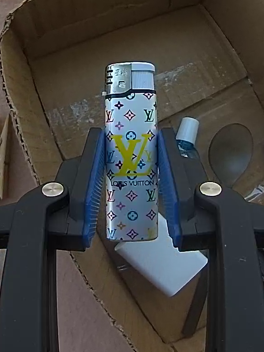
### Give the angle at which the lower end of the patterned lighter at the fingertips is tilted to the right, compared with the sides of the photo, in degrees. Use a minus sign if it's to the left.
0

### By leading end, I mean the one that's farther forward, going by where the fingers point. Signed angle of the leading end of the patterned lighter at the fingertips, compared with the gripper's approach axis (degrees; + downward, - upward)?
-58

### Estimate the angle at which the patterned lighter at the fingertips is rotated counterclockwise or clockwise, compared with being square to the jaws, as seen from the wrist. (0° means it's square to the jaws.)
CCW by 1 deg.

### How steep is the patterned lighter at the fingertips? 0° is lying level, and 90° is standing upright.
7 deg.

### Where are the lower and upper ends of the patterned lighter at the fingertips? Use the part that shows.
(131, 241) and (130, 62)

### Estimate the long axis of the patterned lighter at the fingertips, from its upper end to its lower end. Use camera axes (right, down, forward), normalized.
(0.01, 0.99, 0.11)

